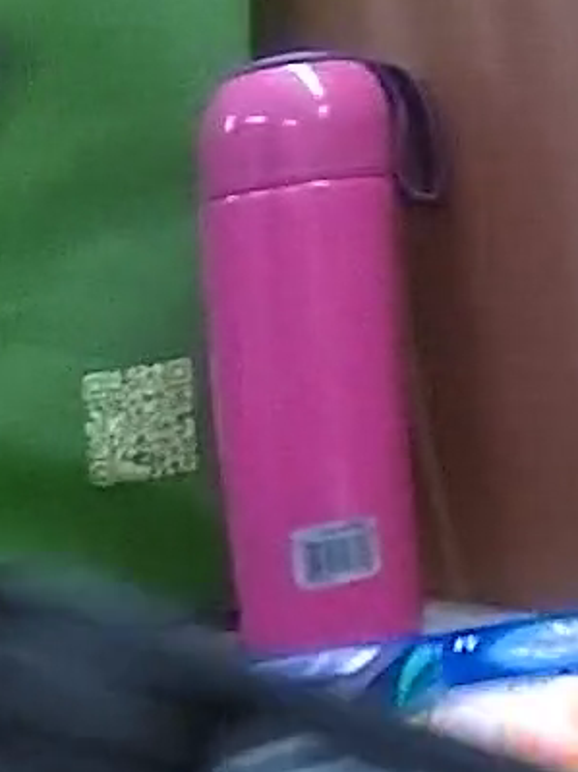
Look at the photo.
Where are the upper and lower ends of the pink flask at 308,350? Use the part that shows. 305,53 and 331,648
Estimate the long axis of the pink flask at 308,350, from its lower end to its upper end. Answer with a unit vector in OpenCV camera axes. x=-0.10, y=-1.00, z=0.00
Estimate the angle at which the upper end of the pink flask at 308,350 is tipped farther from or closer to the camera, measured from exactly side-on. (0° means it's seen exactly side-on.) 1 degree farther from the camera
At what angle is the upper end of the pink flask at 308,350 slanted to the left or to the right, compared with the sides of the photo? 3 degrees to the left
